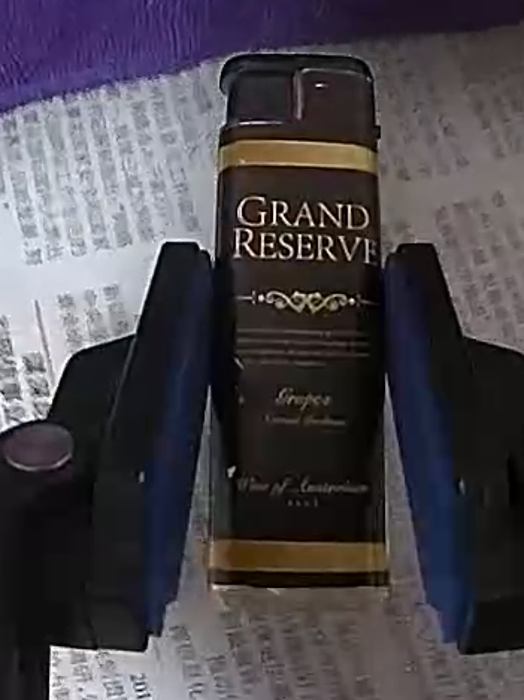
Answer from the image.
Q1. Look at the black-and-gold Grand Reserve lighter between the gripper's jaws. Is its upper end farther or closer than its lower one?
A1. Farther

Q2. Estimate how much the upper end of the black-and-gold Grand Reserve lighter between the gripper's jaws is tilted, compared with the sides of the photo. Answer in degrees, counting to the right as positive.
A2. 0

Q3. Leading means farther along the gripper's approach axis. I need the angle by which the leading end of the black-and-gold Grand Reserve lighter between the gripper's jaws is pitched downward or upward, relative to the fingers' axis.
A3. Upward by 45 degrees

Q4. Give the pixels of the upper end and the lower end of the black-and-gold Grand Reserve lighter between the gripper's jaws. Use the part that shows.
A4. x=301, y=51 and x=303, y=588

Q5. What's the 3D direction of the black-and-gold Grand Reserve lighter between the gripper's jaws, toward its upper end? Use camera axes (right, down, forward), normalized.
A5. x=0.01, y=-0.99, z=0.17

